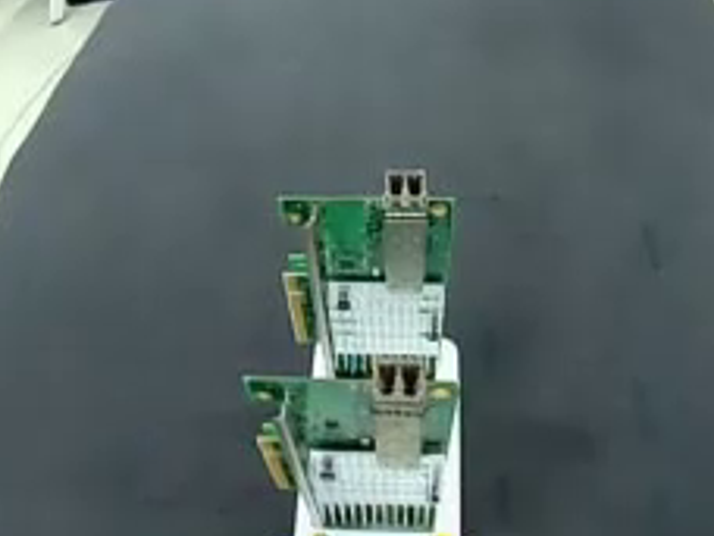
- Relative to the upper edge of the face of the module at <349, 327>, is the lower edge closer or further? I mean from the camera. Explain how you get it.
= Normal (right, down, forward): [-0.10, 0.74, -0.67]
Result: further
